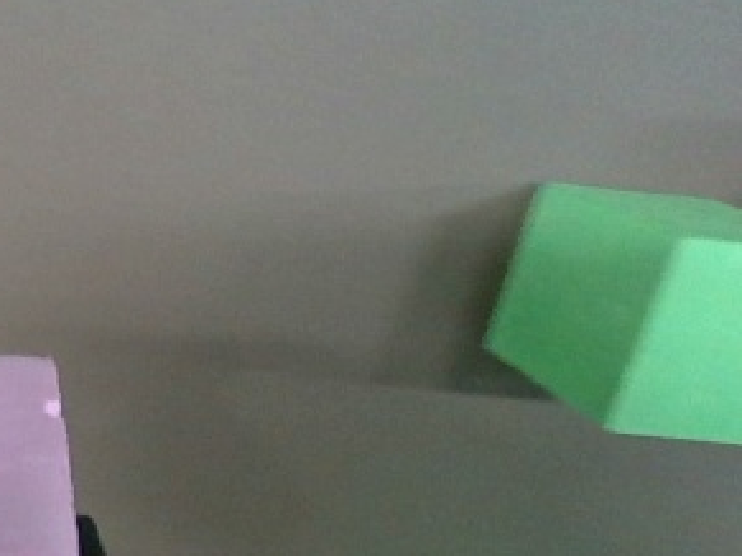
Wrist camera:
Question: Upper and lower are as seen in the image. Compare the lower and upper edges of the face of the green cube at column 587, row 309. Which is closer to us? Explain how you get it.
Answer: Normal (right, down, forward): x=-0.85, y=-0.15, z=-0.50
Result: lower

